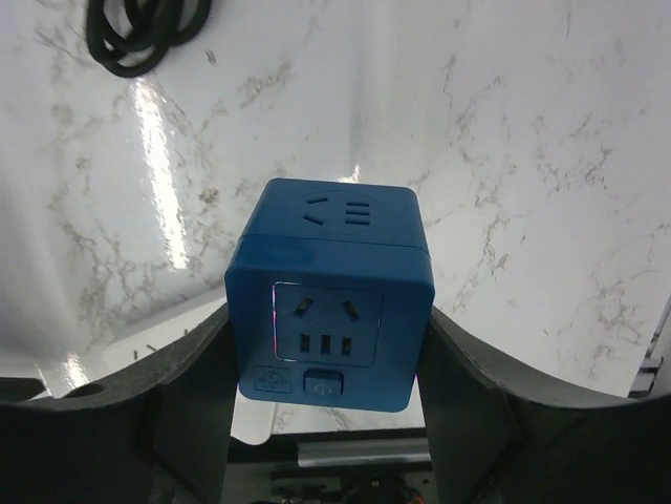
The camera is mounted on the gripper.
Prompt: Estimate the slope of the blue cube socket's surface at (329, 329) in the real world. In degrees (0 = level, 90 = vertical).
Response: 9°

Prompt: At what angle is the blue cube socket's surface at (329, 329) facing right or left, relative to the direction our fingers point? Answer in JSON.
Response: {"direction": "left", "degrees": 4}

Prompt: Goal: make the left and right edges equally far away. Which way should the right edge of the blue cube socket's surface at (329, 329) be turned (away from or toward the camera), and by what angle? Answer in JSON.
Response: {"turn": "away", "degrees": 5}

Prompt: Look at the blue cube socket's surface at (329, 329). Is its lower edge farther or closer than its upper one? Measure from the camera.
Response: Farther

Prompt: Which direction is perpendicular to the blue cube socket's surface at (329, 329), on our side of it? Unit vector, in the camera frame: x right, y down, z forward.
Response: [-0.05, 0.53, -0.85]

